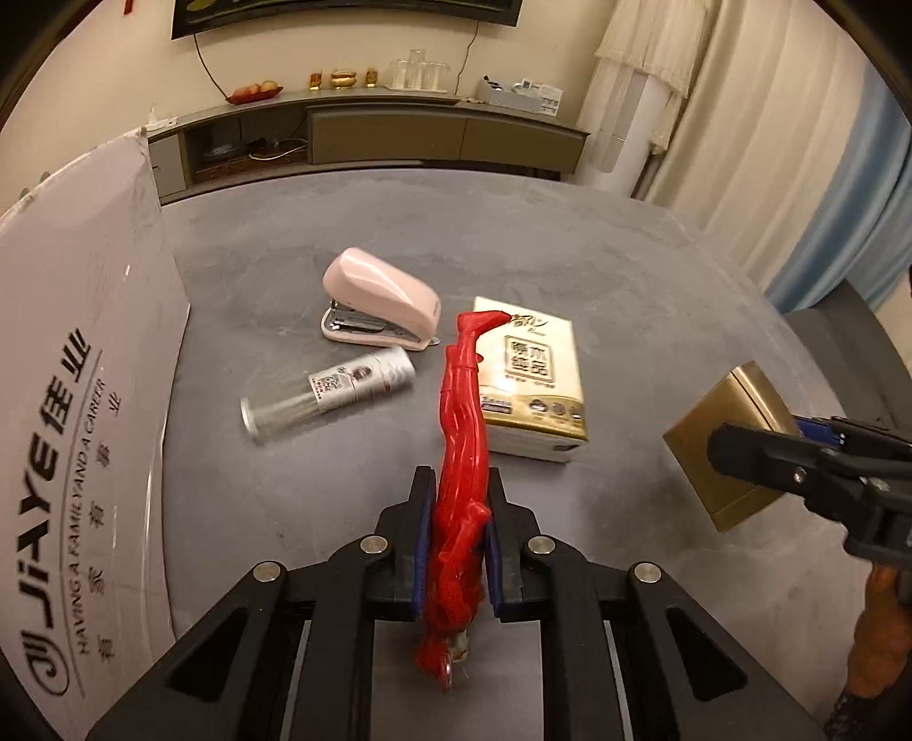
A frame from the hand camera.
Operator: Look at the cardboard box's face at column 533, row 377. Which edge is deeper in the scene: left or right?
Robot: Right.
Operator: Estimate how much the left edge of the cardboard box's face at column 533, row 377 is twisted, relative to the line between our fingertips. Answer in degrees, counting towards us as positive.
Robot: 12
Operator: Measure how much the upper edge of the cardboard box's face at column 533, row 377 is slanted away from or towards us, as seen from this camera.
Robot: 40 degrees away.
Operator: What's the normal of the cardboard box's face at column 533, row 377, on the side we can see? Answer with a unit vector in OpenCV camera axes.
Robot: (0.22, -0.60, -0.77)
